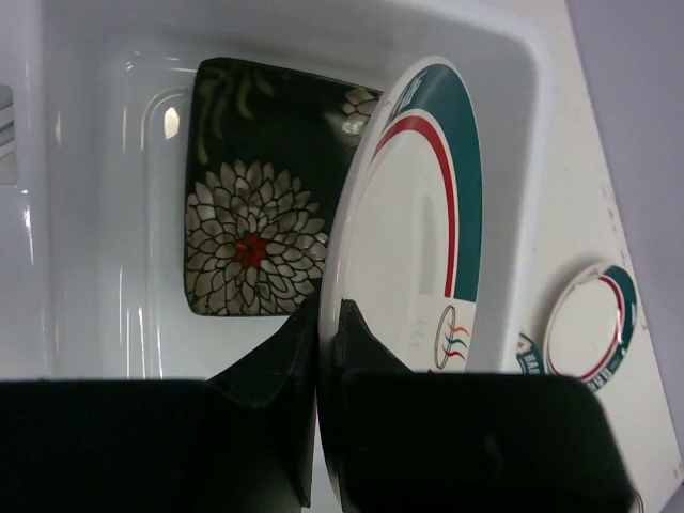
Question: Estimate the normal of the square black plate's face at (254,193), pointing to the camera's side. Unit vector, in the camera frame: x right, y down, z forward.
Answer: (0.31, 0.18, -0.94)

